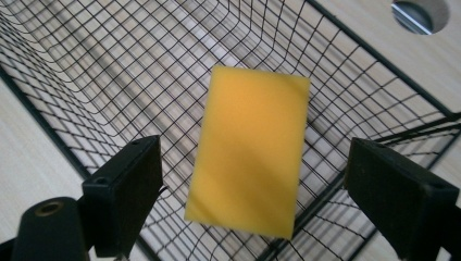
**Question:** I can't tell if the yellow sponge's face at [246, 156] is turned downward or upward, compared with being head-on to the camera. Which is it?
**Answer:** up

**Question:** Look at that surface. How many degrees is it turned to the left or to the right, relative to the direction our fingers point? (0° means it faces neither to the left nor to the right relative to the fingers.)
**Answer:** 4° left

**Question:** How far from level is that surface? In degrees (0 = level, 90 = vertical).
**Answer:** 3°

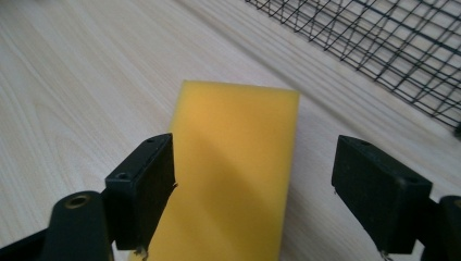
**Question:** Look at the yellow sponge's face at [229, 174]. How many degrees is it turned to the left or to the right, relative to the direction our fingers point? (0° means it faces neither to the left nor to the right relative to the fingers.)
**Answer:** 10° left

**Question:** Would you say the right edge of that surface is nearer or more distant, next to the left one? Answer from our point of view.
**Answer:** nearer

